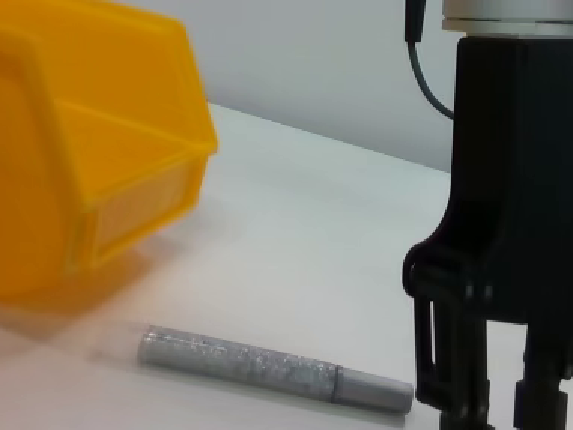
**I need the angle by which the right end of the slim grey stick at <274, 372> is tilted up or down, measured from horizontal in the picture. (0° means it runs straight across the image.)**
13 deg down

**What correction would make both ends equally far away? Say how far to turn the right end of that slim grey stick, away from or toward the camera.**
turn it 5 deg toward the camera

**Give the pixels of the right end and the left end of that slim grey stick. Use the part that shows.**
<412, 403> and <138, 342>

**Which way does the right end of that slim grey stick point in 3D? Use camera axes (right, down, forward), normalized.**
(0.97, 0.22, 0.06)

